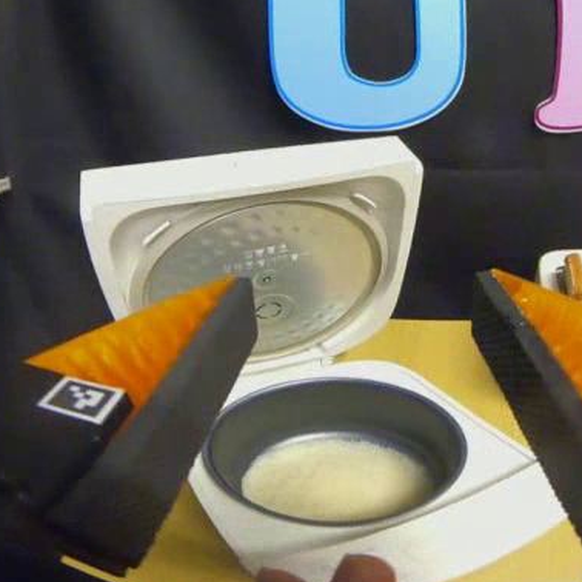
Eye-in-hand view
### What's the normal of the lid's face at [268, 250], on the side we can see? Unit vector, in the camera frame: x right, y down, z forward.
x=0.36, y=0.67, z=-0.65

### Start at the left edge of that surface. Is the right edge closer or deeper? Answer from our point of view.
Deeper.

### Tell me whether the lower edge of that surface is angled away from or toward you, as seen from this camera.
Away from me.

